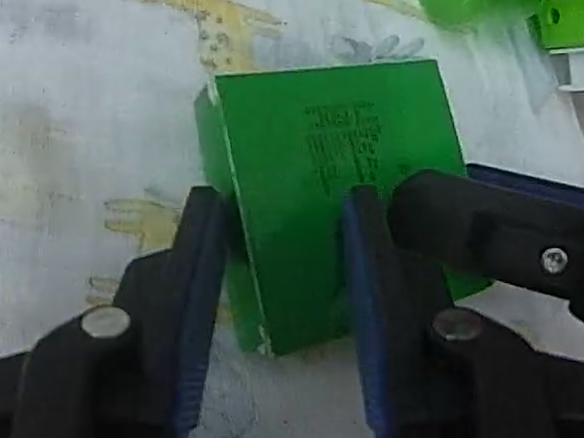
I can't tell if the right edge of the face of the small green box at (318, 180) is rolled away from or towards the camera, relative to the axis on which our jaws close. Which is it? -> Away from the camera.
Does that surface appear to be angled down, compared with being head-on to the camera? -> No.
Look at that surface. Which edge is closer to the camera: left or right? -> The left edge.
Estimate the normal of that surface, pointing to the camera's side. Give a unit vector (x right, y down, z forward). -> [0.38, -0.13, -0.91]
